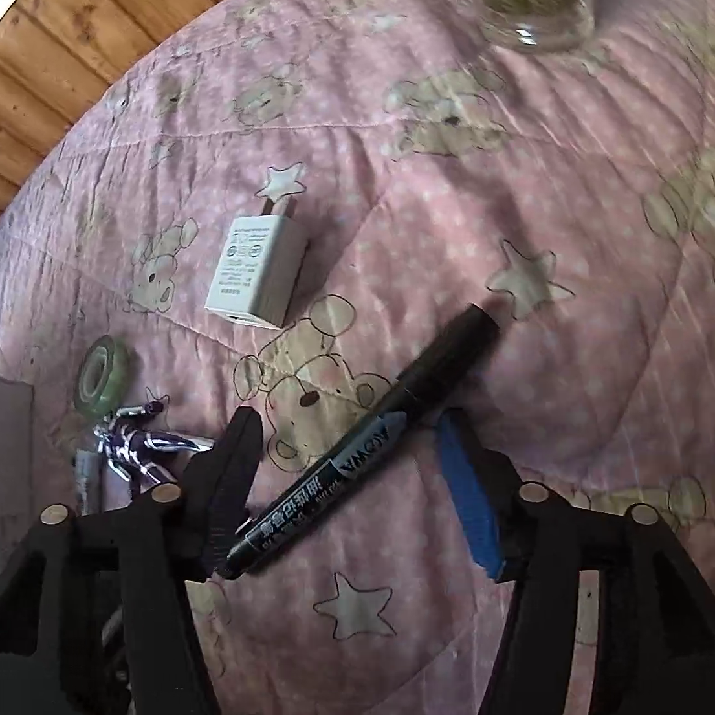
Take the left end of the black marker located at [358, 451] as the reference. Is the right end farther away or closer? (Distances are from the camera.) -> closer
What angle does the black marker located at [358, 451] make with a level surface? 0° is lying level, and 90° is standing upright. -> 1°
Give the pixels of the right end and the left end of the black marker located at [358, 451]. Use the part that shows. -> [489, 314] and [218, 574]
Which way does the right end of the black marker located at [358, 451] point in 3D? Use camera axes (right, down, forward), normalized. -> x=0.68, y=-0.72, z=-0.10
